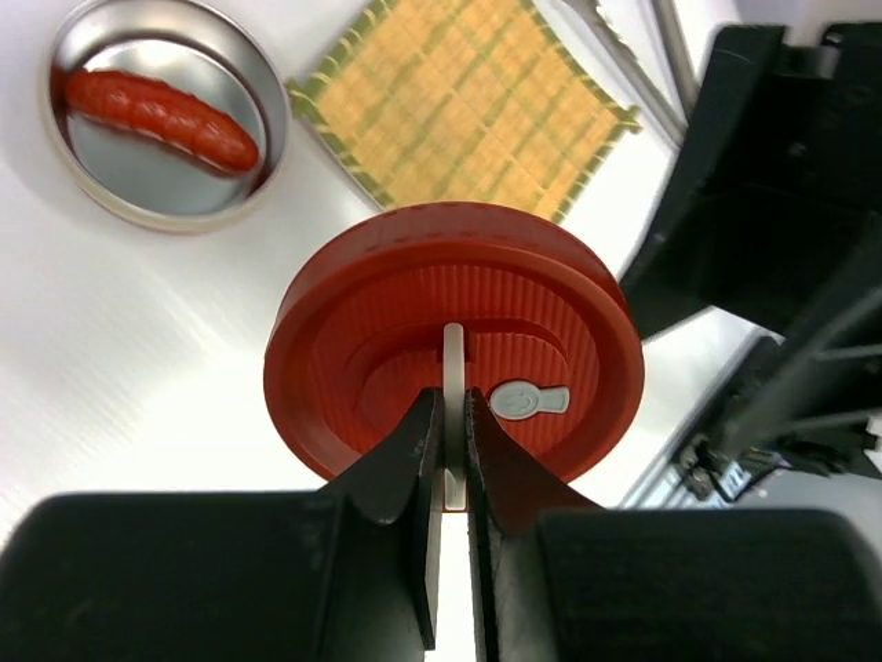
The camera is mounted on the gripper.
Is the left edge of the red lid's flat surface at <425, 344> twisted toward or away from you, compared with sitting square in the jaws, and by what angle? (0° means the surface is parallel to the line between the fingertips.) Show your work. Normal (right, down, forward): x=0.04, y=0.53, z=-0.85
Line between the fingertips: x=1.00, y=0.00, z=-0.03
Result: 4° toward.
